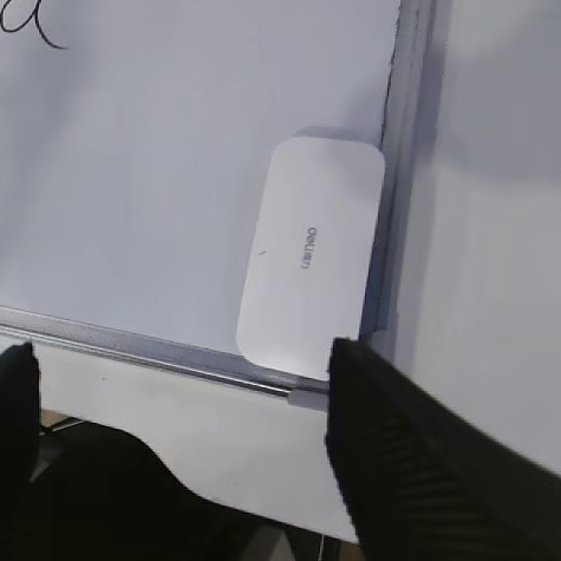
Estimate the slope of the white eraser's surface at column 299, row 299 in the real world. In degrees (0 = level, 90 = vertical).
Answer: 1°
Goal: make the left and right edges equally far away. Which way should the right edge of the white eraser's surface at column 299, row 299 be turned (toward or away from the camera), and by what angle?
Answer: turn it 4° away from the camera
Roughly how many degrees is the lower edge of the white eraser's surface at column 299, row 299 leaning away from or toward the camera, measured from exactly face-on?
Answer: 8° toward
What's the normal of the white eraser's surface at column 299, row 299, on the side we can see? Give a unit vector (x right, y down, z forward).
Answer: [-0.11, -0.18, -0.98]
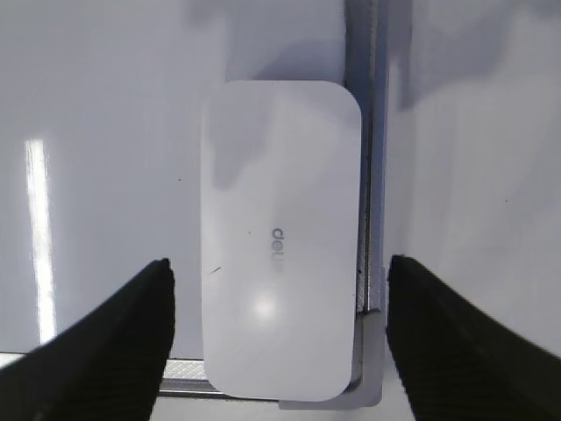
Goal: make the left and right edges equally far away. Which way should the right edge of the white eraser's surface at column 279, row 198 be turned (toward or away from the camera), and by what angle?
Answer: turn it 1° away from the camera
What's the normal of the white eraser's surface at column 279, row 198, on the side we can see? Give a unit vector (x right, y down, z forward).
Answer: [-0.01, 0.08, -1.00]
